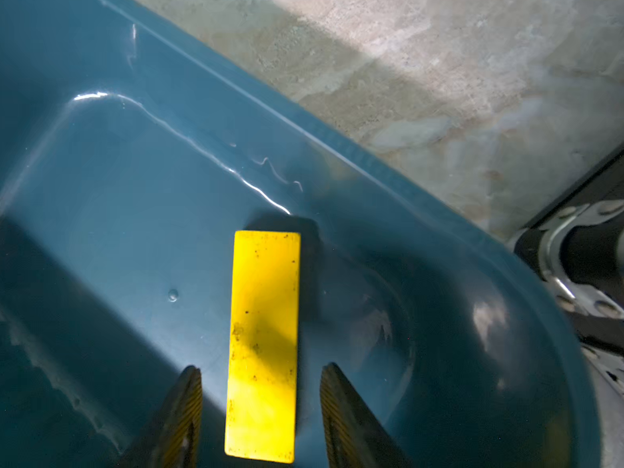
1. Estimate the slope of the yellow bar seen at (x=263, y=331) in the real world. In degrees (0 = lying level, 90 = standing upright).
2°
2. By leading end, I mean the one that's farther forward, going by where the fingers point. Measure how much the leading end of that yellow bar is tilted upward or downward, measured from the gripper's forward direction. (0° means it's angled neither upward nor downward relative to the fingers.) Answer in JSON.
{"direction": "up", "degrees": 60}
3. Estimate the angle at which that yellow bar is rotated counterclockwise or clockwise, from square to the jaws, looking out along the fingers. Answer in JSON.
{"direction": "CW", "degrees": 4}
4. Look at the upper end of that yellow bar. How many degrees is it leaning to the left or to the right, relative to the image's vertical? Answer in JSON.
{"direction": "right", "degrees": 3}
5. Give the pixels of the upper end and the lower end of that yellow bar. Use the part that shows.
(x=269, y=231) and (x=256, y=459)
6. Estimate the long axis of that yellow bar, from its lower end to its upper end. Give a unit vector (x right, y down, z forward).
x=0.06, y=-1.00, z=0.04
